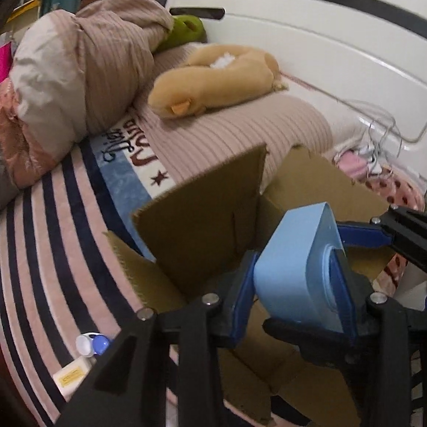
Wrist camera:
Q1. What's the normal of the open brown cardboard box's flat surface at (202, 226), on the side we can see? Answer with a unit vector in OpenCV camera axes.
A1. (0.57, 0.62, -0.54)

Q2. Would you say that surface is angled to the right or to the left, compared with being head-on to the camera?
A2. To the right.

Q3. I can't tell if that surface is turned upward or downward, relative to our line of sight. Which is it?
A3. Downward.

